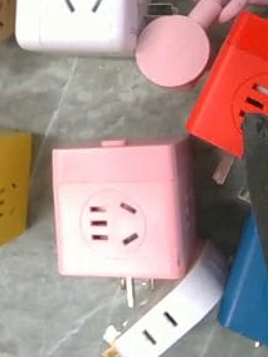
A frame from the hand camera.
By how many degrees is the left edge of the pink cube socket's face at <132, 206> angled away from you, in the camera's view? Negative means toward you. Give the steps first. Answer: Normal (right, down, forward): (-0.24, 0.15, -0.96)
Result: 14
